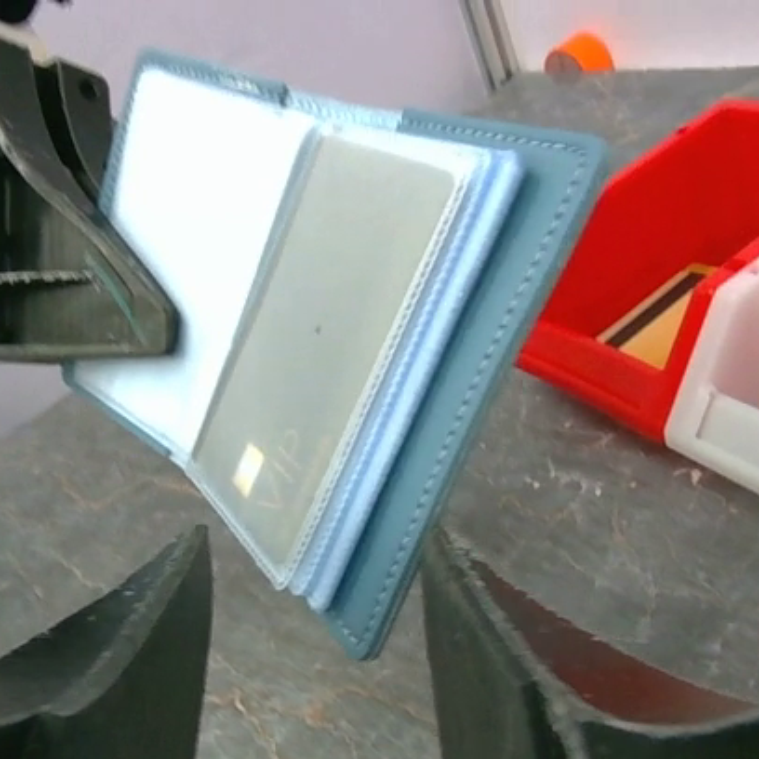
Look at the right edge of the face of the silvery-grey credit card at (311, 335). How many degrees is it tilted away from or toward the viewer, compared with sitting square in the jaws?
48 deg toward the viewer

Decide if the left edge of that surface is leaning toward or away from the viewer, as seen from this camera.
Away from the viewer

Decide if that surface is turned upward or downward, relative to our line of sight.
Upward

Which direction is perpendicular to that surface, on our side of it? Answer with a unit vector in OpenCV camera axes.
[-0.70, -0.11, -0.71]

